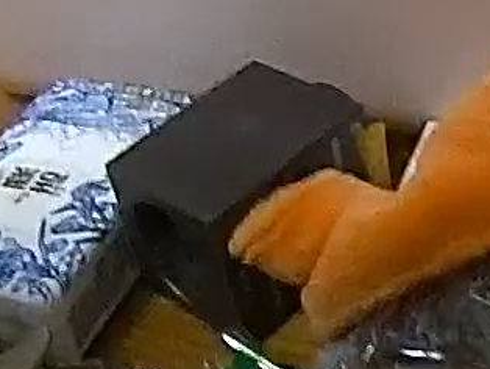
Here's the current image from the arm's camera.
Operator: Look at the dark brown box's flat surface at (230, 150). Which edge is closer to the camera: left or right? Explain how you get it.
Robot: Normal (right, down, forward): [-0.22, -0.76, -0.61]
Result: right
